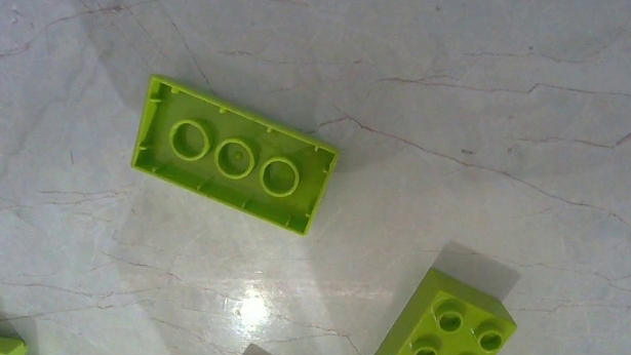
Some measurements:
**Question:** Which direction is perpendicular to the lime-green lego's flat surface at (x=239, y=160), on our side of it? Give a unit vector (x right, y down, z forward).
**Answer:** x=-0.12, y=0.19, z=-0.97

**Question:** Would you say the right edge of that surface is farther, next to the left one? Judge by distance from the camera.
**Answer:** No

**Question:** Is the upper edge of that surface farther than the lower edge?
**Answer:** No

